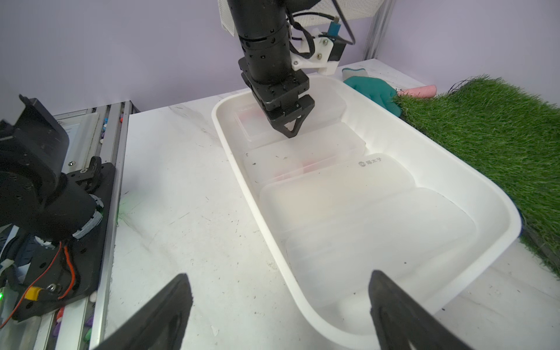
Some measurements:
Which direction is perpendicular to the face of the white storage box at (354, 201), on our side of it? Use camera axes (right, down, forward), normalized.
x=-0.03, y=-0.63, z=-0.78
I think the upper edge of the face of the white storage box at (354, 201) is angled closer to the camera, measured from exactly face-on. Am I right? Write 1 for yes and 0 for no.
0
